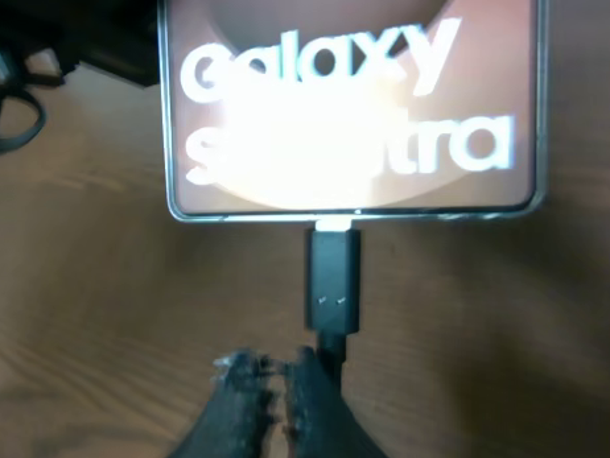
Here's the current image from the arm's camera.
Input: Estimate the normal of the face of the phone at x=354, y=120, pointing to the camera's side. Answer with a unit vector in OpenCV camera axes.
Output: [-0.22, 0.11, -0.97]
